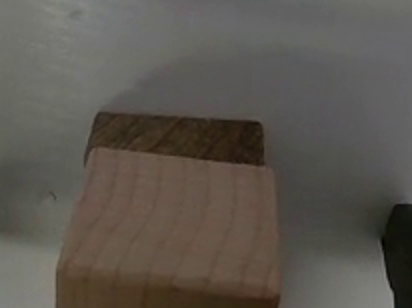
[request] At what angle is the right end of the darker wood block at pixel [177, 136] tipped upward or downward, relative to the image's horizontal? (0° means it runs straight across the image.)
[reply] Down by 6°
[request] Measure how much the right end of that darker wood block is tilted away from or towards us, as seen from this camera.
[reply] Towards by 6°
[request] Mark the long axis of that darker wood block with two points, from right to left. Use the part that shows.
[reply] [266, 145] and [88, 127]
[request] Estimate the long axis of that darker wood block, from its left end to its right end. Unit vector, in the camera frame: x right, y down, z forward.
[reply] [0.99, 0.10, -0.06]
